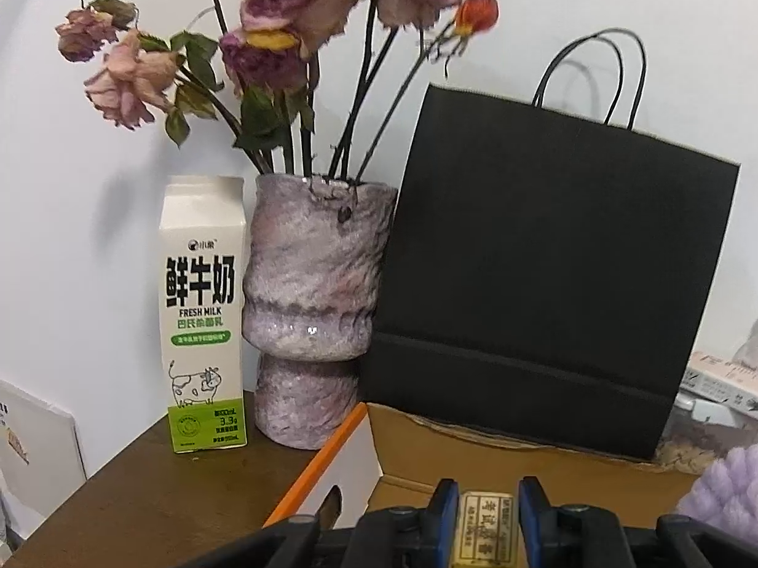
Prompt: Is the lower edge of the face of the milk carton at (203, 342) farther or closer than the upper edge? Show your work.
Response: Normal (right, down, forward): x=0.39, y=0.22, z=-0.89
Result: farther

